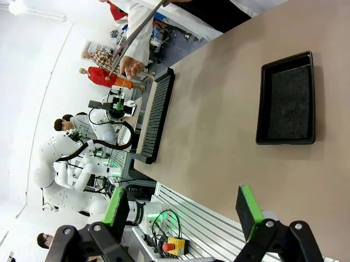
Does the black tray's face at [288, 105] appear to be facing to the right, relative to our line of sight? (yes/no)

No.

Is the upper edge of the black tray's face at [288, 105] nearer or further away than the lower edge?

Further away.

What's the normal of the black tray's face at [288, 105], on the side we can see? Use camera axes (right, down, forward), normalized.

x=-0.85, y=-0.25, z=-0.46

